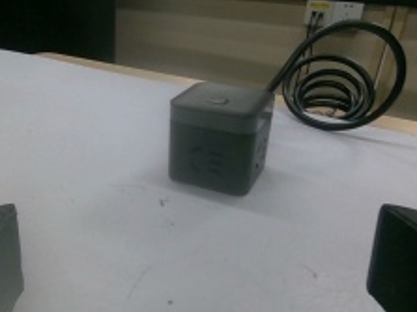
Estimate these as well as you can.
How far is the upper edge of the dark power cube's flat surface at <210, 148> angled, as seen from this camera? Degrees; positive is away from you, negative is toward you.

-23

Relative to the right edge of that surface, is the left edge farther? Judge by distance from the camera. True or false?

true

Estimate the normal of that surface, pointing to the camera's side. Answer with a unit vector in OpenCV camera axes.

(-0.34, 0.38, -0.86)

